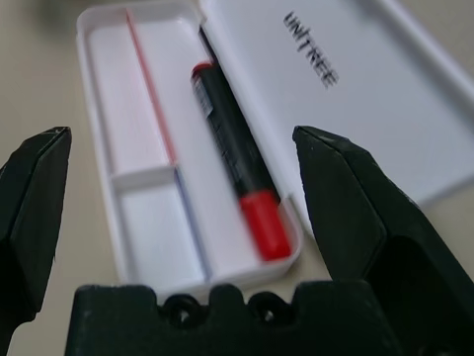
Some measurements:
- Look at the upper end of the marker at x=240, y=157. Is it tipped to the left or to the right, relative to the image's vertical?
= Left.
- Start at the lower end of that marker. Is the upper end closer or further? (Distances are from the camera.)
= Further.
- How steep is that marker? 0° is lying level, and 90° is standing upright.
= 2°.
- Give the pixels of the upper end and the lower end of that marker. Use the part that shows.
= x=202, y=63 and x=281, y=259
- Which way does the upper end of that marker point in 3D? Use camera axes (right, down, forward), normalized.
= x=-0.32, y=-0.88, z=0.36
